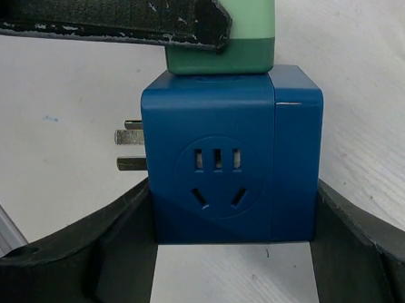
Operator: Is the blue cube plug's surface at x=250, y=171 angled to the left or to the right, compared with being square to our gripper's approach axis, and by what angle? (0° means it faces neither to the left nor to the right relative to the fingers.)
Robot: 1 degree left
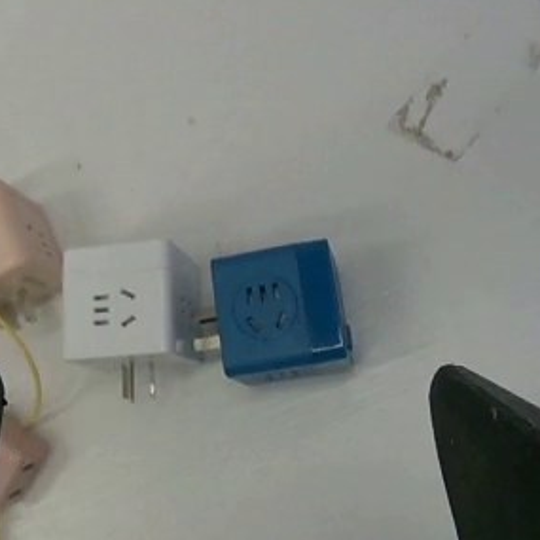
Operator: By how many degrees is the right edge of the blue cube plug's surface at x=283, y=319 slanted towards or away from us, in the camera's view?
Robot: 8 degrees towards
